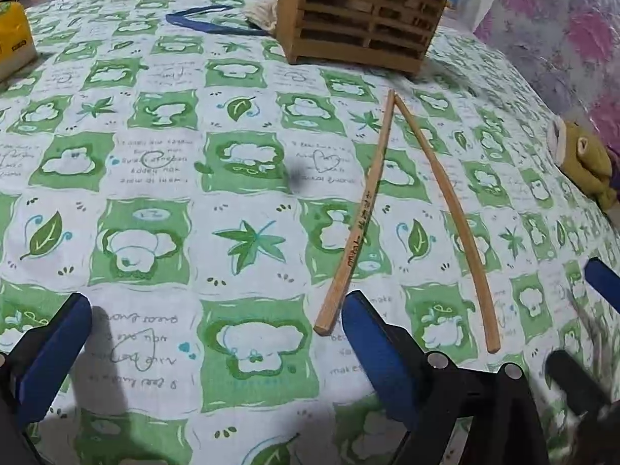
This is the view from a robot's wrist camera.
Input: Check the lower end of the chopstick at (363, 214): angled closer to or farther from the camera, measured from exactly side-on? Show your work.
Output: Ends: lower (319, 334); upper (392, 90)
Axis, upper to lower (right, down, forward): x=-0.34, y=0.73, z=-0.59
Result: closer to the camera
